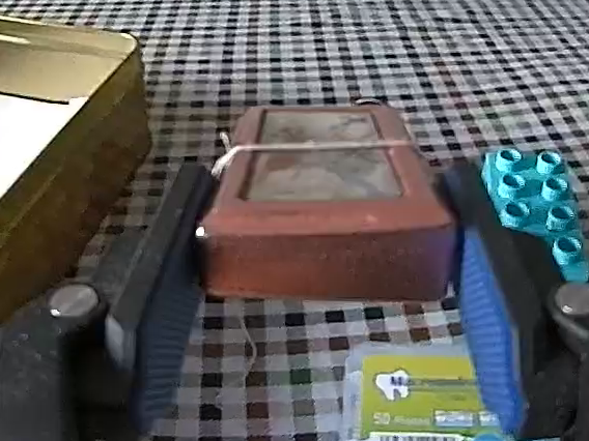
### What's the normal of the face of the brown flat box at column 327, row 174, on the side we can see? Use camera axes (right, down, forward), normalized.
[-0.03, -0.85, -0.52]

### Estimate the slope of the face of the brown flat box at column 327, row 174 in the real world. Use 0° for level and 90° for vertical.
11°.

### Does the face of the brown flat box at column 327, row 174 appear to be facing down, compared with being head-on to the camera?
No.

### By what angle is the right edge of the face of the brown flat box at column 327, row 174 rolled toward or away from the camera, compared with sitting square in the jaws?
1° toward.

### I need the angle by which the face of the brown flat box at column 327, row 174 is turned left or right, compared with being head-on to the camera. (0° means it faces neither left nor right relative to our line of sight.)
2° left.

